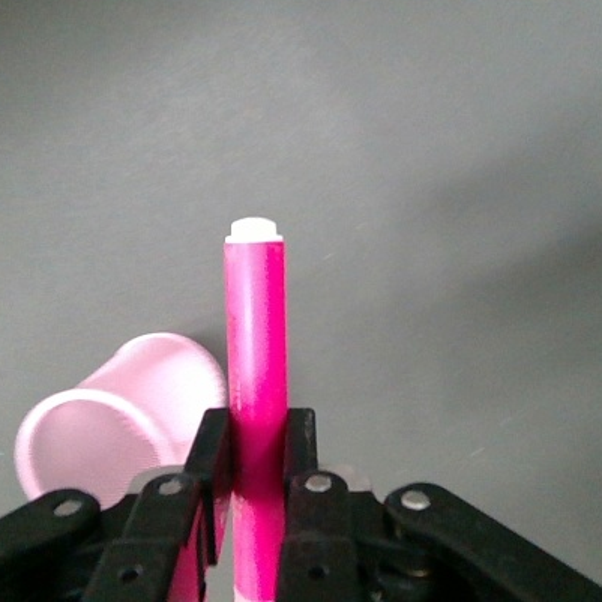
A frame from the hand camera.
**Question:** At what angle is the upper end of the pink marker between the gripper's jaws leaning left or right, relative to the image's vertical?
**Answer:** 0 deg.

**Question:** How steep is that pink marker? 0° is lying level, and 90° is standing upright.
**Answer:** 13 deg.

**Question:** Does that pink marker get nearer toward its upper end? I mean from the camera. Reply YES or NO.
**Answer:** YES

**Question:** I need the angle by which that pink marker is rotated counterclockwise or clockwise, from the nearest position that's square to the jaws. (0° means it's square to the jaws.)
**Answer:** Clockwise by 1 deg.

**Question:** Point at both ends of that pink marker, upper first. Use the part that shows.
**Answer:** (x=257, y=218) and (x=257, y=601)

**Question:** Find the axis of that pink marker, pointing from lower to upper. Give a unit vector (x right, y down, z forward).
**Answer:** x=0.00, y=-1.00, z=-0.08

